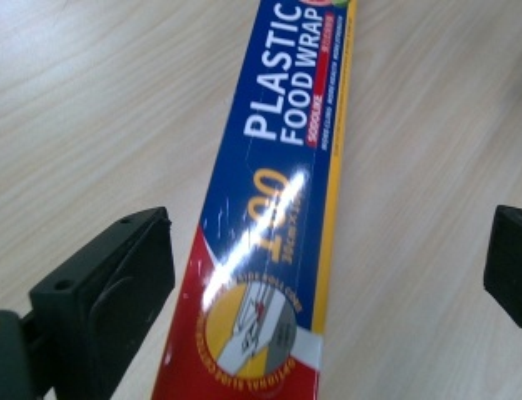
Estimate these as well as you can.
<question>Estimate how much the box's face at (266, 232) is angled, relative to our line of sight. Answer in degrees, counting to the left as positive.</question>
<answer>-3</answer>
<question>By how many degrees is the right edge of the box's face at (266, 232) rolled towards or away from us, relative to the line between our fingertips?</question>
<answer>Away by 7 deg</answer>
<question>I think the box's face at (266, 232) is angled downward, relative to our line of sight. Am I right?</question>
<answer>No</answer>
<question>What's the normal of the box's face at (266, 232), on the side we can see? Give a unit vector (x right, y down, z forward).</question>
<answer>[0.04, -0.39, -0.92]</answer>
